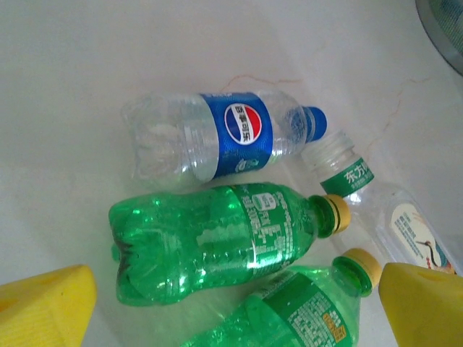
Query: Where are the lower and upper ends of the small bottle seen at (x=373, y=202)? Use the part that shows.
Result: (x=443, y=279) and (x=316, y=140)
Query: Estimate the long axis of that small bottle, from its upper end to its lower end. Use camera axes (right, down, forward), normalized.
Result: (0.61, 0.76, -0.22)
